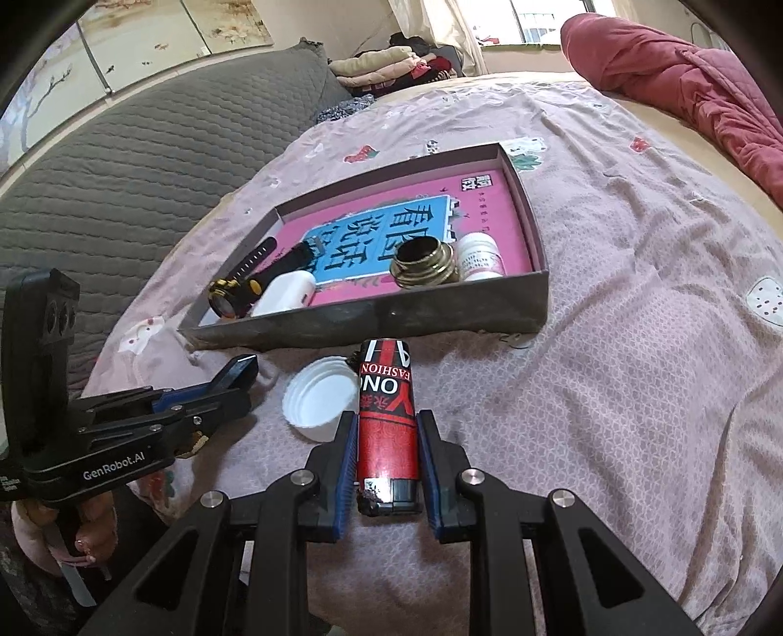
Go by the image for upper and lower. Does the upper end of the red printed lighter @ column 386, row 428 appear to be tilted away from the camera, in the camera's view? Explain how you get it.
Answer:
Ends: upper column 387, row 338; lower column 386, row 516
Axis, lower to upper (right, down, forward): (-0.01, -0.73, 0.68)
Result: Yes
